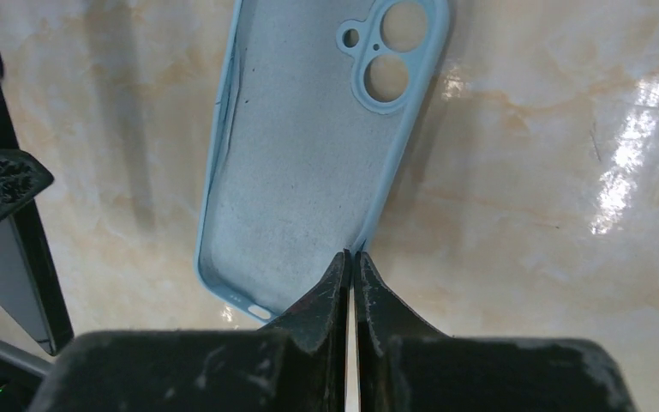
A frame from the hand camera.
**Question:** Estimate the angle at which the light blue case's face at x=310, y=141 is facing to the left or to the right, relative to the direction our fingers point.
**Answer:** 23° left.

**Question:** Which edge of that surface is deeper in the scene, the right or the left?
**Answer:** Left.

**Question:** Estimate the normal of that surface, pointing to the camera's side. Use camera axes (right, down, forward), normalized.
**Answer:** x=-0.41, y=0.26, z=-0.87

